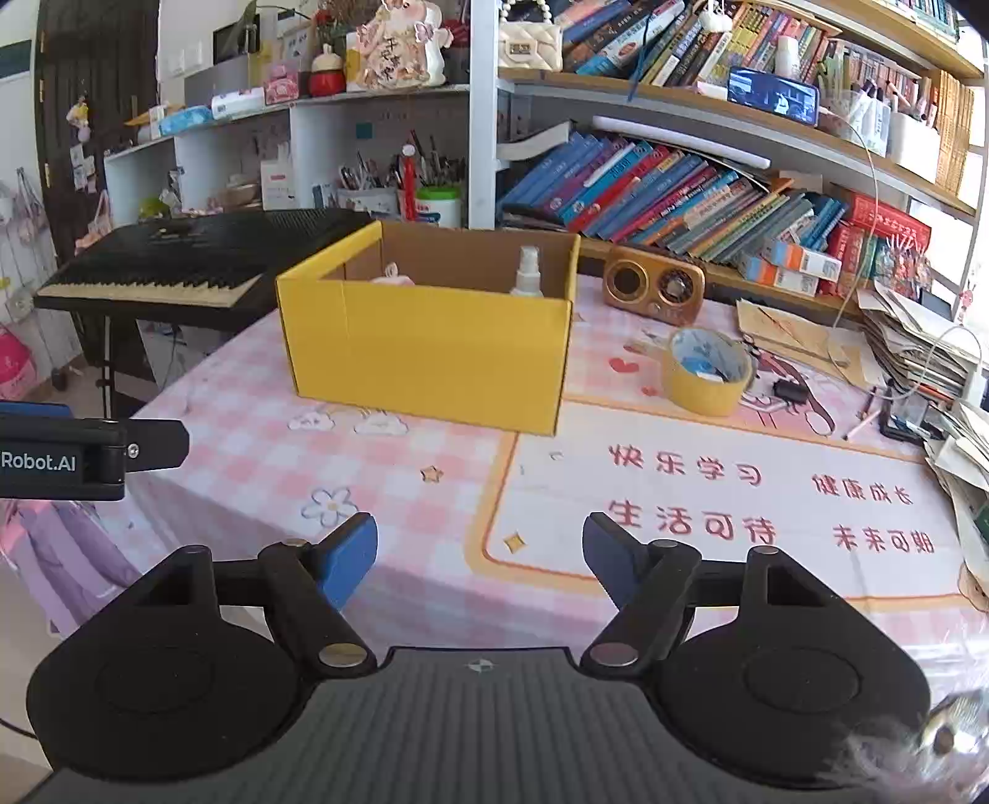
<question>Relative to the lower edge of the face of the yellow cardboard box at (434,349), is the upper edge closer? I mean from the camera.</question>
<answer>yes</answer>
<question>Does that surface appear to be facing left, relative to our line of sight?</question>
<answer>yes</answer>
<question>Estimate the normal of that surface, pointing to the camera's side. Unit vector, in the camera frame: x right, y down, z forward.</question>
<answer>x=-0.19, y=0.56, z=-0.80</answer>
